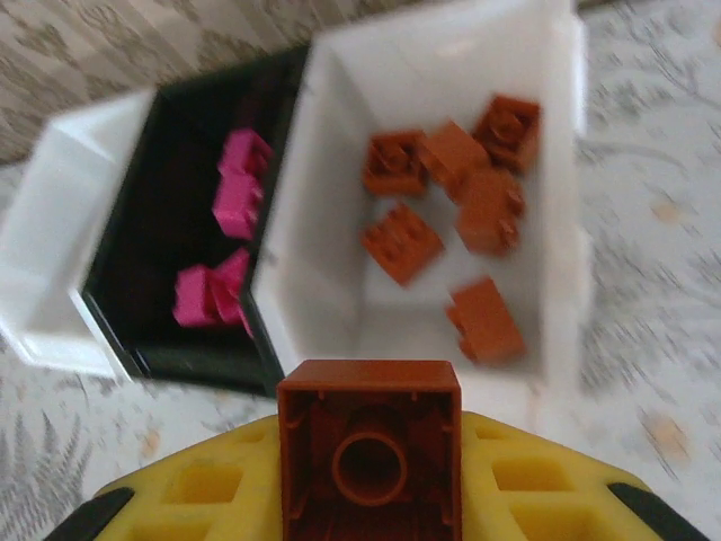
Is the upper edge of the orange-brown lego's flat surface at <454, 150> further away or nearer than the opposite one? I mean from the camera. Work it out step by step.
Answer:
Normal (right, down, forward): (-0.41, -0.39, -0.82)
Result: further away
